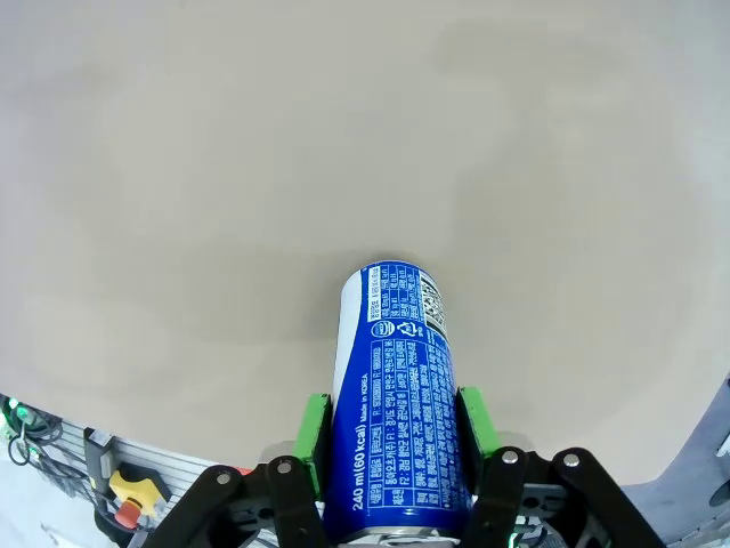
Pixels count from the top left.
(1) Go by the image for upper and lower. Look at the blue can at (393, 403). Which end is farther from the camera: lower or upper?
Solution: the upper end
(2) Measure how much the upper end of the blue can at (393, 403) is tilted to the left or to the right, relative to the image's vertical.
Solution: to the right by 1 deg
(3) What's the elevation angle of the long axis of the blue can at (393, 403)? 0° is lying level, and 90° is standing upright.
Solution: 85 deg
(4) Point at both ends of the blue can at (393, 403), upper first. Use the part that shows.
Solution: (395, 261) and (389, 544)
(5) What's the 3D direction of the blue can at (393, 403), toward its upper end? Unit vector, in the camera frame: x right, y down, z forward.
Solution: (0.07, -0.52, 0.85)
